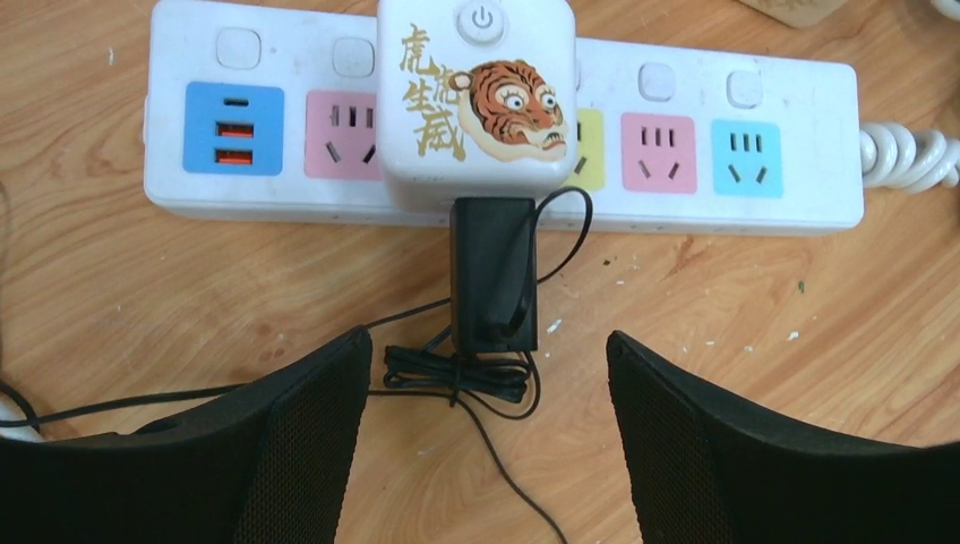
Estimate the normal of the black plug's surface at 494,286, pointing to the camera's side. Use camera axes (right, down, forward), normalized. (0.05, -0.07, -1.00)
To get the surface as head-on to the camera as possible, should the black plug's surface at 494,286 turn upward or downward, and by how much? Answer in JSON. {"turn": "down", "degrees": 3}
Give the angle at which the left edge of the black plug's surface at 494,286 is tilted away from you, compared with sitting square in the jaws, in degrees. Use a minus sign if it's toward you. -5
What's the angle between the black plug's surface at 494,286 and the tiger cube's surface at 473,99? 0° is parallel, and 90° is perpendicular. 6 degrees.
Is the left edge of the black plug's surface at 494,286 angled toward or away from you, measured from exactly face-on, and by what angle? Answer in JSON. {"direction": "toward", "degrees": 5}
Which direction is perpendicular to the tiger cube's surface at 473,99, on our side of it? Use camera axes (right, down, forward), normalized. (0.15, -0.05, -0.99)
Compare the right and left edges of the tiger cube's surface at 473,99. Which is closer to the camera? The left edge.
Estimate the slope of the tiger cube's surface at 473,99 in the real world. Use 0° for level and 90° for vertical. 2 degrees.
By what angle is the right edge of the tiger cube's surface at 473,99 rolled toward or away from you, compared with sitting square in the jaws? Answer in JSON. {"direction": "away", "degrees": 10}
